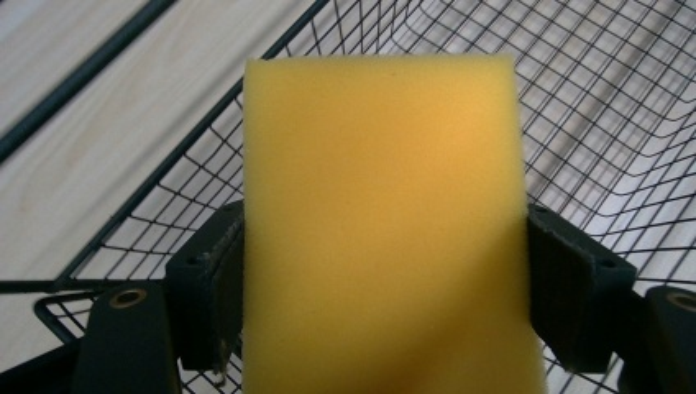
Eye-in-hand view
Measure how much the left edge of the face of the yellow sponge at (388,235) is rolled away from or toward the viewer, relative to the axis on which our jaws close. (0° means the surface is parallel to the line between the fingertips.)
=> Toward the viewer by 2 degrees
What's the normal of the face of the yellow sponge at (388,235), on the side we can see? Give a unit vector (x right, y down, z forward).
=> [0.03, -0.07, -1.00]
